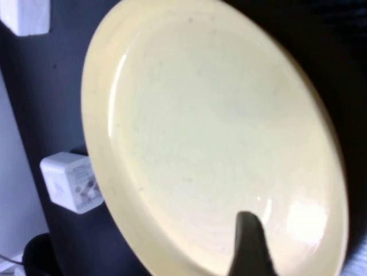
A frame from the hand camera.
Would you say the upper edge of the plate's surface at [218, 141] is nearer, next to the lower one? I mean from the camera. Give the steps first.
Normal (right, down, forward): [-0.69, 0.32, -0.65]
Result: yes
